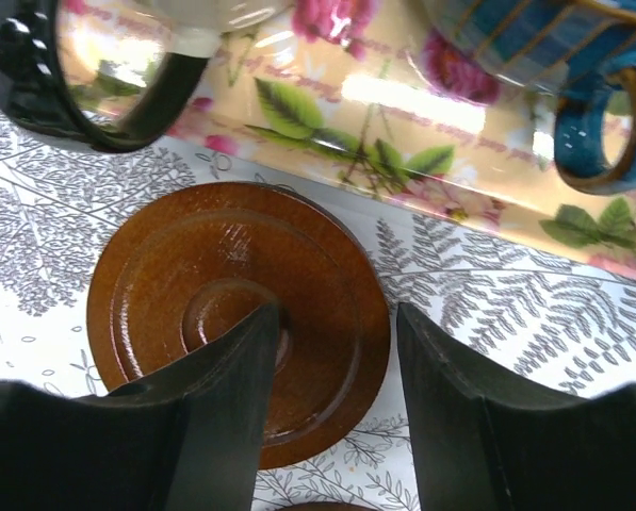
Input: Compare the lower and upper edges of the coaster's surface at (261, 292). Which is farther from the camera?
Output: The lower edge
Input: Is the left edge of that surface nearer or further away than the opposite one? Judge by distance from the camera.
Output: Further away
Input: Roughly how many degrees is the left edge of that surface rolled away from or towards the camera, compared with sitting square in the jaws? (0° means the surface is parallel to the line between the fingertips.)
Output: 1° away from the camera
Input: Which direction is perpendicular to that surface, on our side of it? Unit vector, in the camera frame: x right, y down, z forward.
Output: (-0.08, 0.21, -0.98)
